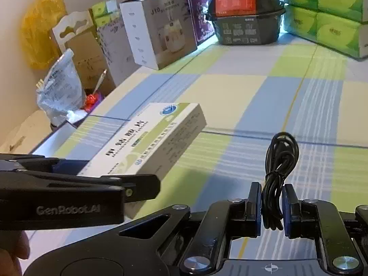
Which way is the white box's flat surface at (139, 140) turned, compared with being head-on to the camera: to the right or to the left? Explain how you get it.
Normal (right, down, forward): [-0.35, -0.78, -0.53]
Result: To the left

